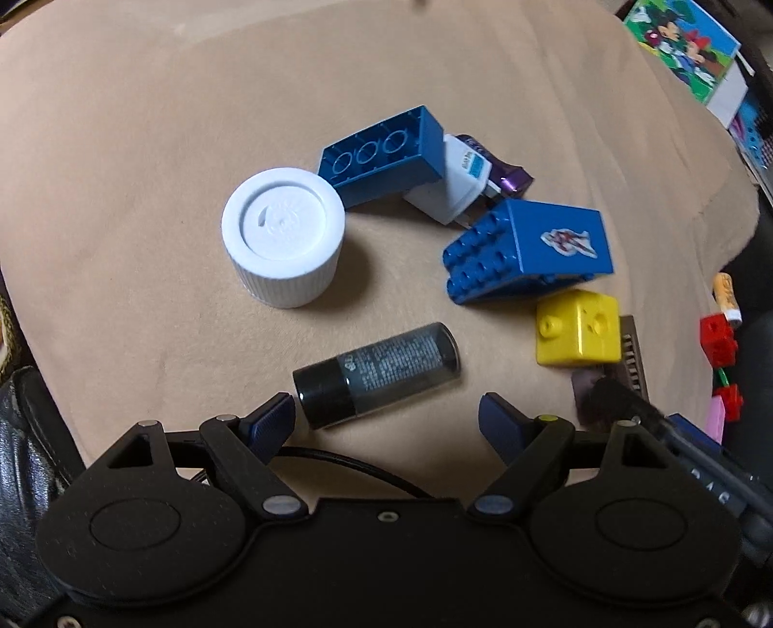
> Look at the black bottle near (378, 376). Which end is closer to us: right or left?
the left end
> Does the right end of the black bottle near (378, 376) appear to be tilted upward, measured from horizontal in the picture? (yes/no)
yes
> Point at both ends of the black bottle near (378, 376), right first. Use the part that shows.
(456, 344) and (300, 405)
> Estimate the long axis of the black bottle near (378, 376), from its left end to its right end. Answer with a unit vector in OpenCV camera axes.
x=0.91, y=-0.32, z=0.25
